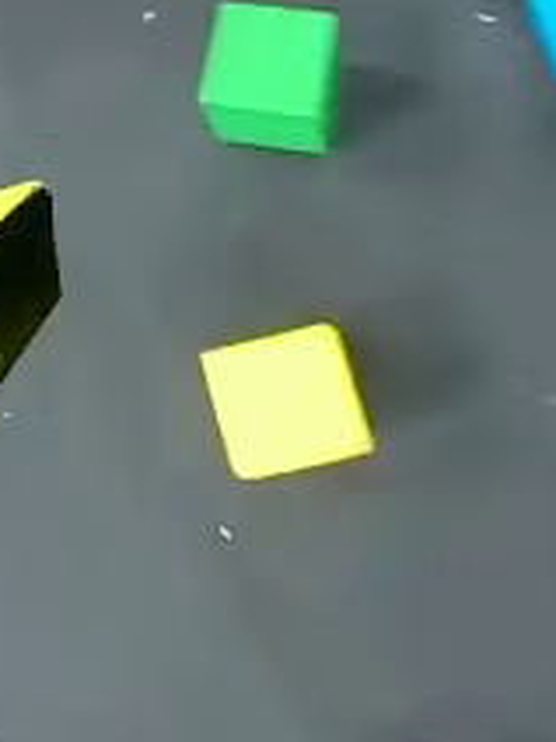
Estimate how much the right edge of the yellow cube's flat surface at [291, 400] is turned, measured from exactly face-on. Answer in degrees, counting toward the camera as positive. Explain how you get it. Normal (right, down, forward): [-0.14, -0.01, -0.99]
Result: 7
